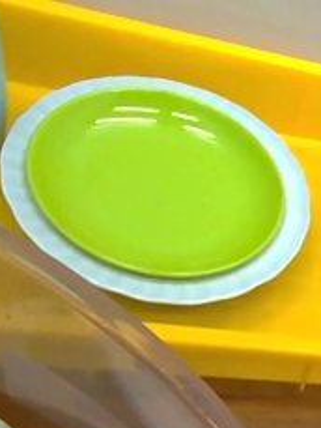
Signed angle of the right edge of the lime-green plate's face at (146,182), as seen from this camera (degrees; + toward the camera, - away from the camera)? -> -4
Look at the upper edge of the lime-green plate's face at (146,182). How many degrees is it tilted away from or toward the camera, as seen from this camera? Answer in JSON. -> {"direction": "away", "degrees": 39}
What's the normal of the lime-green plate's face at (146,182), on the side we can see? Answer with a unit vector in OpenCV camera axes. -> (0.05, -0.60, -0.79)
